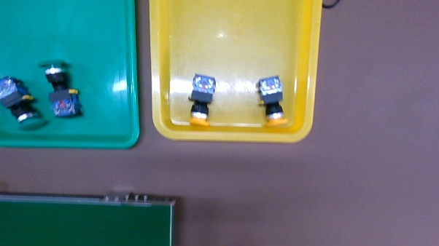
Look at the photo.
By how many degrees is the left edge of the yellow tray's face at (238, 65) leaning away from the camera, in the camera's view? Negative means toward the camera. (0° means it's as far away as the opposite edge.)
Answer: -5
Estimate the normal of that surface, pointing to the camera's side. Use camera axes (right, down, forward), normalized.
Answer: (0.02, 0.01, -1.00)
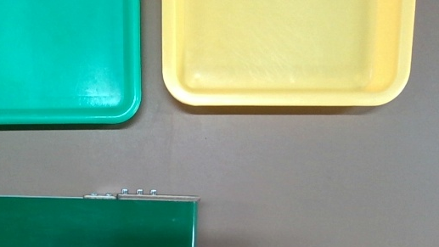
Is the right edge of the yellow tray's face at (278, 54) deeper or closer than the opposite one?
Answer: Deeper.
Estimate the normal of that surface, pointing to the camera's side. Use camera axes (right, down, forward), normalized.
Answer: (0.14, -0.16, -0.98)
